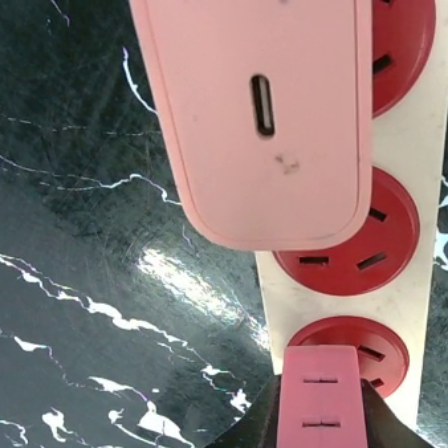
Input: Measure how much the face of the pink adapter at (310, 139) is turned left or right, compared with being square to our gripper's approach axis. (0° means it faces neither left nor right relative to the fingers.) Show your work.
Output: Normal (right, down, forward): [-0.20, 0.49, -0.85]
Fingers: [0.13, -0.63, 0.76]
Result: Left by 3°
